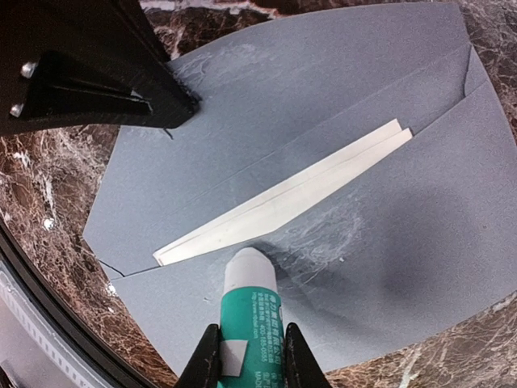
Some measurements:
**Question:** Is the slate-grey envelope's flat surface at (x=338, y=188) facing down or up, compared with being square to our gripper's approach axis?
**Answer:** up

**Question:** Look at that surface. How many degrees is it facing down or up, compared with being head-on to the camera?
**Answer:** down by 11°

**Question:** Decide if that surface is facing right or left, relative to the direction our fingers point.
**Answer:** left

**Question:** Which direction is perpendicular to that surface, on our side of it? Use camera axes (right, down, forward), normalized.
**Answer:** x=-0.25, y=0.22, z=-0.94

